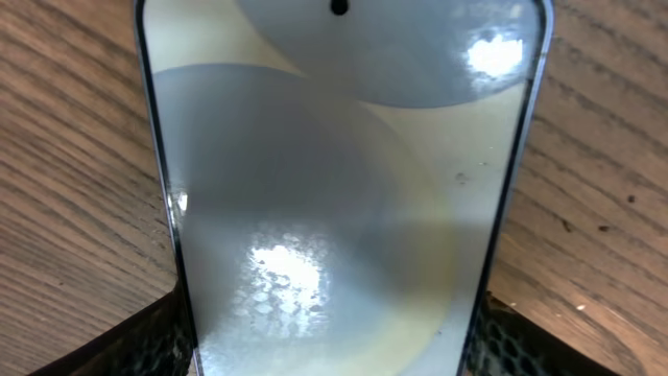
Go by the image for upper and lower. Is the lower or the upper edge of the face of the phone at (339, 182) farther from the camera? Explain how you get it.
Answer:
Normal (right, down, forward): (-0.03, 0.36, -0.93)
Result: the lower edge
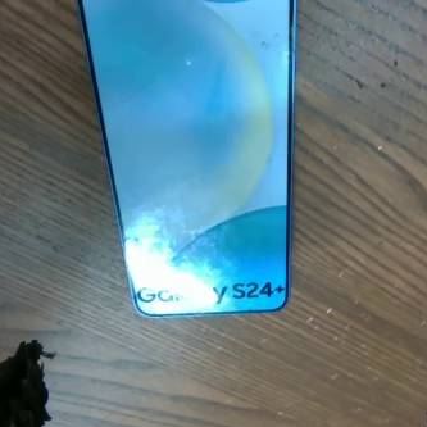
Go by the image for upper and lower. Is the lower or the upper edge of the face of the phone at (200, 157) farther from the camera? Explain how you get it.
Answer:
Normal (right, down, forward): (-0.04, 0.40, -0.91)
Result: the lower edge
